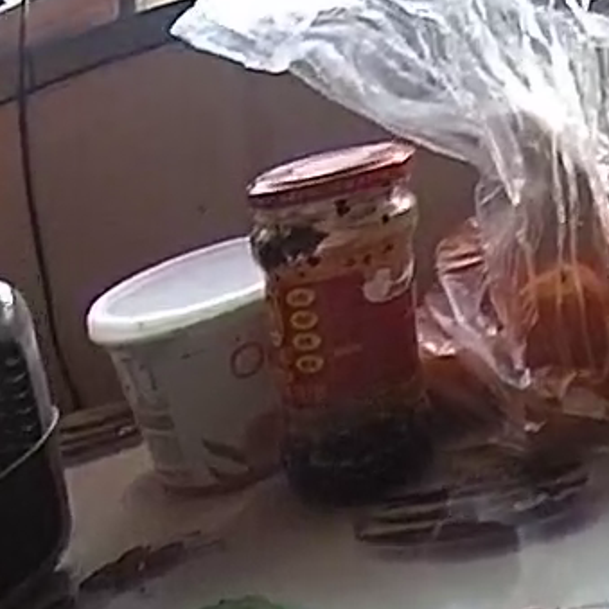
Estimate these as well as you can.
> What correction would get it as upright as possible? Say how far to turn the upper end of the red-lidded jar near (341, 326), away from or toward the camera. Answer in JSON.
{"turn": "none", "degrees": 0}
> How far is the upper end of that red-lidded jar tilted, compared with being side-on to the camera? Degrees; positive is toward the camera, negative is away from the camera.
18
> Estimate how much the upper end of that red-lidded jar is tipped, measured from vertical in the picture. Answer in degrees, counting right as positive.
-7
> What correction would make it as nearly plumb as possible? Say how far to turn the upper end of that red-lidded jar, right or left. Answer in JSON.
{"turn": "left", "degrees": 1}
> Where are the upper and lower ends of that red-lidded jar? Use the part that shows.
(327, 152) and (367, 500)
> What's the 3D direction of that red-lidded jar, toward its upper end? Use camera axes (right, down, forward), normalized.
x=-0.19, y=-0.94, z=-0.27
